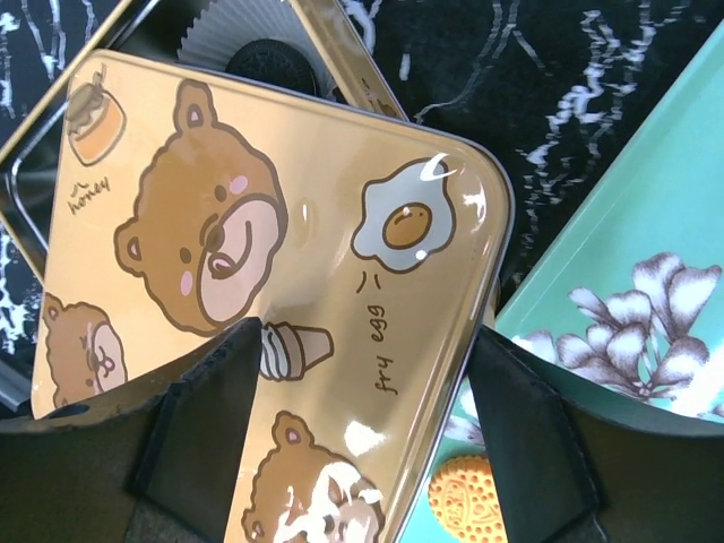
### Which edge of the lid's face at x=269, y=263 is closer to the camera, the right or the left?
the right edge

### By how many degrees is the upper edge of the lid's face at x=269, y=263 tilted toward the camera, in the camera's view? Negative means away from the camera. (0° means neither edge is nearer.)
4

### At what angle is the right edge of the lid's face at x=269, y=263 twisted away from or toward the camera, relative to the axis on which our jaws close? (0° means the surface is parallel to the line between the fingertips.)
25° toward the camera

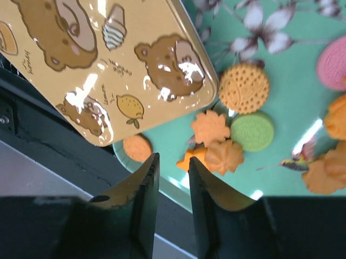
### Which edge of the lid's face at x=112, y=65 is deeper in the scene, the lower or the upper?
the lower edge

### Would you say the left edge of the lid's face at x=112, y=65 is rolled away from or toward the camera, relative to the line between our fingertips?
away from the camera

